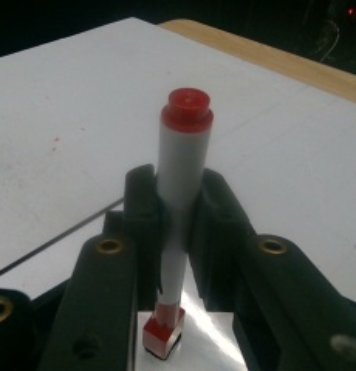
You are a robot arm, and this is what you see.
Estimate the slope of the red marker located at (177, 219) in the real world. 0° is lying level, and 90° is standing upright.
80°

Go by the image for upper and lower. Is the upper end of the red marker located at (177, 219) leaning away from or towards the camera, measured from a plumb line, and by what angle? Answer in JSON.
{"direction": "away", "degrees": 10}

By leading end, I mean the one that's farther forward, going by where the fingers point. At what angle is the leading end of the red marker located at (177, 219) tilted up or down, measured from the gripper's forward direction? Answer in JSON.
{"direction": "down", "degrees": 74}

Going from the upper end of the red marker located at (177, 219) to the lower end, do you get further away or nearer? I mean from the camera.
Further away

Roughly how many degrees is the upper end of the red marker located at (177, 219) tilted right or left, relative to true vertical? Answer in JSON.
{"direction": "right", "degrees": 1}

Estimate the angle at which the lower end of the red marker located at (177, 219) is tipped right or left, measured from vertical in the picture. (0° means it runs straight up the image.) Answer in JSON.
{"direction": "left", "degrees": 5}

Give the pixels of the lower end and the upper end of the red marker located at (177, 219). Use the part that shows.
(165, 358) and (188, 88)

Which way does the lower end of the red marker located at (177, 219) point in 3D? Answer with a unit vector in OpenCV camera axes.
[-0.07, 0.83, 0.56]

